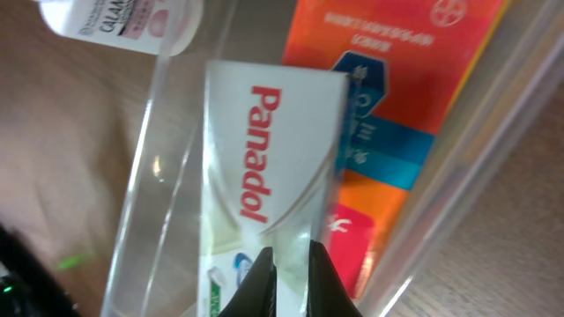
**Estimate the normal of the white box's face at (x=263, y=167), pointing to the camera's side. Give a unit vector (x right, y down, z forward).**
(-0.38, 0.22, -0.90)

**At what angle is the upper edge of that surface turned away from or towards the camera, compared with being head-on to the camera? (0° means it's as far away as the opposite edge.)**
towards by 16 degrees

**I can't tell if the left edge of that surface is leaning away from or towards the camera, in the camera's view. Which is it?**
away

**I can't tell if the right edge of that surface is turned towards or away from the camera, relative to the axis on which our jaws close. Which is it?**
towards

